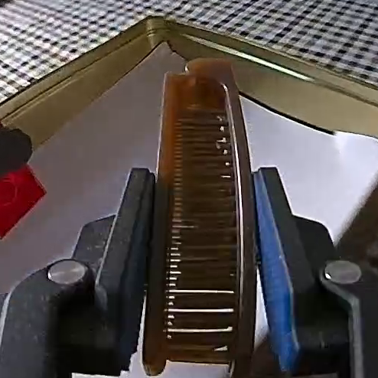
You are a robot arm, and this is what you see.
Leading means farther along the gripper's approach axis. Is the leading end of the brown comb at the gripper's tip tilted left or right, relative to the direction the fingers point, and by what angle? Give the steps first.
Ends: upper (203, 59); lower (204, 376)
Axis, lower to upper (right, down, forward): x=0.02, y=-0.84, z=0.54
Fingers: x=0.02, y=-0.51, z=0.86
Result: 0 degrees.
